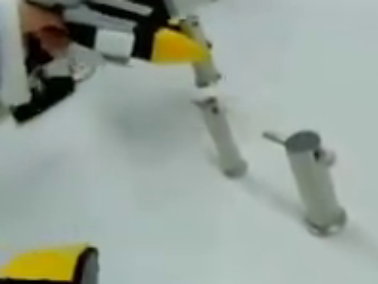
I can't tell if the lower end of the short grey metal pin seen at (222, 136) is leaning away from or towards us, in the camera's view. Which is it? away
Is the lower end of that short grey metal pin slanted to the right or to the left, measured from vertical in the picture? right
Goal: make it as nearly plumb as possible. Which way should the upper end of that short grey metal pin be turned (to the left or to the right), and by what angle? turn it 2° left
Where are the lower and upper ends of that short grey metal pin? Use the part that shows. (237, 176) and (207, 96)
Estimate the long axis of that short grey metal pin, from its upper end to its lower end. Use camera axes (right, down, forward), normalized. [0.33, 0.78, 0.53]
